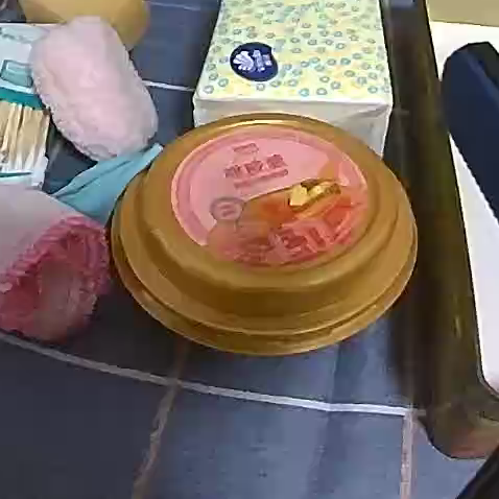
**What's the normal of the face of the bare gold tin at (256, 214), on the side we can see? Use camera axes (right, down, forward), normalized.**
(0.05, -0.60, -0.80)

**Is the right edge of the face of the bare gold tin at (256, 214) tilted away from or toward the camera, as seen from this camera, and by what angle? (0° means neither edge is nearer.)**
Away by 4°.

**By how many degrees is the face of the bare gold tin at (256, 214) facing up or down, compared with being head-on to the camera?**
Up by 40°.

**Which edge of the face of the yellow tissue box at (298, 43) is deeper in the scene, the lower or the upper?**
Upper.

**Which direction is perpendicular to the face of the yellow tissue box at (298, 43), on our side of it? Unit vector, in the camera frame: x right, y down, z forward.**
(0.02, -0.57, -0.82)

